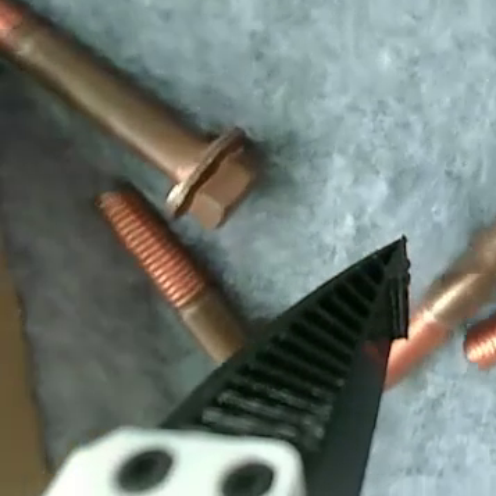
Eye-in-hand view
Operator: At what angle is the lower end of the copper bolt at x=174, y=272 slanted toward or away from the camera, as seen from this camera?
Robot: 6 degrees away from the camera.
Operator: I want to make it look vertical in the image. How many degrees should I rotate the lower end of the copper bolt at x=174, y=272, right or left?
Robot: Turn it 38 degrees left.
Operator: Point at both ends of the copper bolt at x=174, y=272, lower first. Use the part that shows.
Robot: x=235, y=352 and x=110, y=189
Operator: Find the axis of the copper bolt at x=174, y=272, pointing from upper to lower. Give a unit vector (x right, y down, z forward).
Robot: (0.58, 0.81, 0.14)
